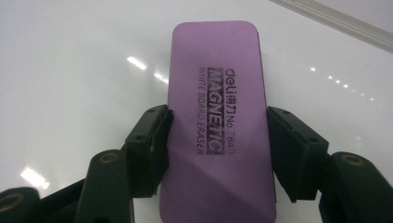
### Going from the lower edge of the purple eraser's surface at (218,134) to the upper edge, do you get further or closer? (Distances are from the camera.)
Further.

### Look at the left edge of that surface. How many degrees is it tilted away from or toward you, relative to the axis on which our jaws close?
4° away.

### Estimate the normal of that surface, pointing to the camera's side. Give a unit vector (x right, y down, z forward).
x=-0.06, y=-0.31, z=-0.95

